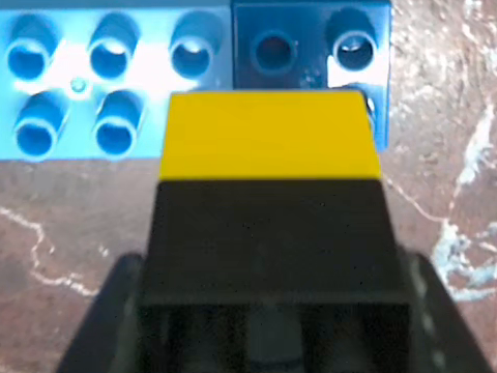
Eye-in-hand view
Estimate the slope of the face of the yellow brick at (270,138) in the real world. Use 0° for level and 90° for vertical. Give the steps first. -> Normal (right, down, forward): (-0.01, -0.72, -0.70)
Up: (-0.02, 0.60, -0.80)
Result: 83 deg
